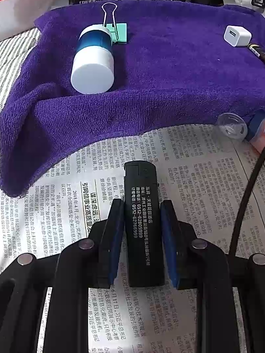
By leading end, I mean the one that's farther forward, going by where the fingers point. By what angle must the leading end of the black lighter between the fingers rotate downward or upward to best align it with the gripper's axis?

Turn it down by 46 degrees

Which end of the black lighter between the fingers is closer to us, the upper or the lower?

Lower

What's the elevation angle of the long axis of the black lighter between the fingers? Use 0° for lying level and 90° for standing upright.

1 degree

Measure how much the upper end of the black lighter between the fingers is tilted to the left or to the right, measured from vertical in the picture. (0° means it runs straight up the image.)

Left by 4 degrees

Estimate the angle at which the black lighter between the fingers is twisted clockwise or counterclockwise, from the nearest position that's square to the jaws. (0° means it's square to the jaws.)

CCW by 5 degrees

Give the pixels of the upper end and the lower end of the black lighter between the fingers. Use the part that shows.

<139, 160> and <148, 286>

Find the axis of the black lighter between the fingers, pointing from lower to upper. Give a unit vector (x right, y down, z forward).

(-0.04, -0.92, 0.38)

